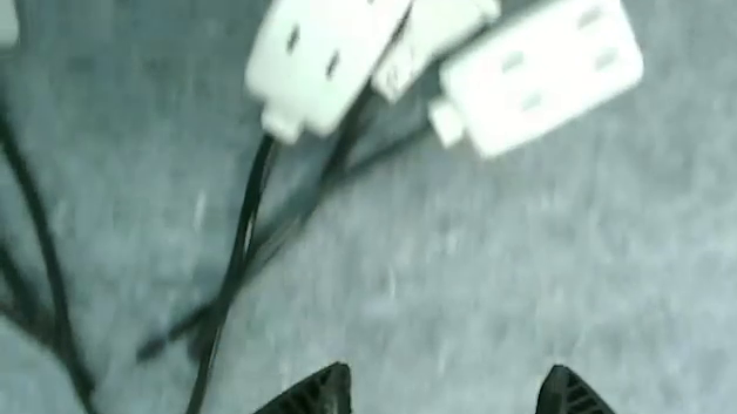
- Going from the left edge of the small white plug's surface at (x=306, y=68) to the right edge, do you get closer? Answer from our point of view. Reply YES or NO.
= YES
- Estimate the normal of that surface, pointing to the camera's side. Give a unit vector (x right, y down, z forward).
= x=-0.07, y=0.34, z=-0.94
